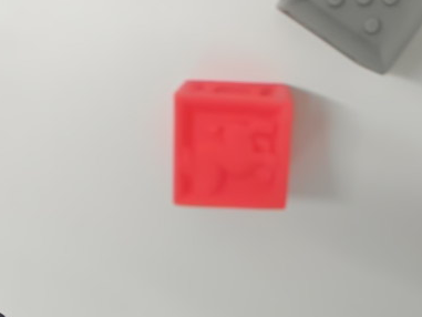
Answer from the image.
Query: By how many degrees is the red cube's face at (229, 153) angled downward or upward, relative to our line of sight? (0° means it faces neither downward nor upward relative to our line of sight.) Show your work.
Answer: Normal (right, down, forward): (-0.05, 0.18, -0.98)
Result: 10 deg down
